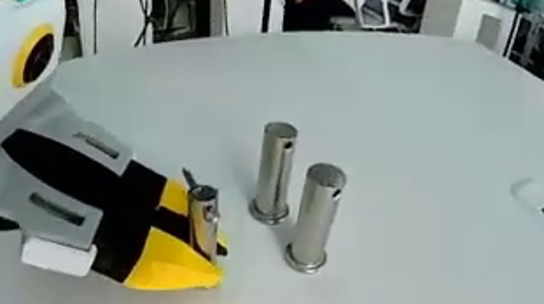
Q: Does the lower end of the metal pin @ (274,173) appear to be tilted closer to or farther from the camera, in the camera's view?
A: Farther from the camera
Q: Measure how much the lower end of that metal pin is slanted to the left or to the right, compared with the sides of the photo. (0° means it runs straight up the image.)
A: To the left by 8°
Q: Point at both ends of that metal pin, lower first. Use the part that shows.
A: (267,224) and (282,122)
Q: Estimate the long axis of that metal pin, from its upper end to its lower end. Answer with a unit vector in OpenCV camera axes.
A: (-0.11, 0.83, 0.54)
